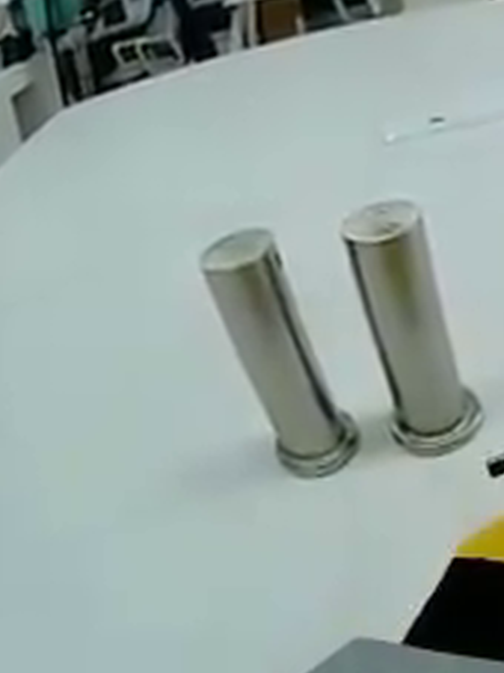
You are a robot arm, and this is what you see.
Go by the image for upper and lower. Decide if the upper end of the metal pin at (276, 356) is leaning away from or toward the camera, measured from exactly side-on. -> Toward.
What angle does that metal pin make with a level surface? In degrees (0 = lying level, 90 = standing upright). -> 90 degrees.
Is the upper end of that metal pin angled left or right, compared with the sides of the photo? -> Left.
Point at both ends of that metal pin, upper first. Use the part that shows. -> (231, 234) and (331, 473)
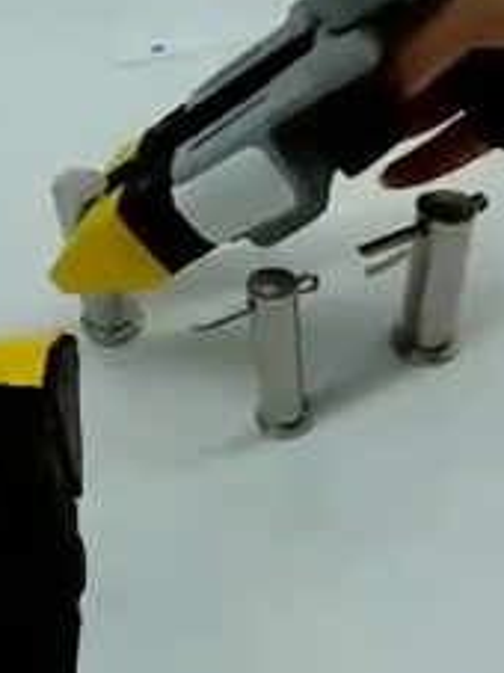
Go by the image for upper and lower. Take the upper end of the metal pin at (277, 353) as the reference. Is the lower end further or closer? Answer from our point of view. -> Further.
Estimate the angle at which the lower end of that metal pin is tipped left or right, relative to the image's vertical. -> Right by 4 degrees.
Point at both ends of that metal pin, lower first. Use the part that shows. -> (284, 437) and (273, 268)
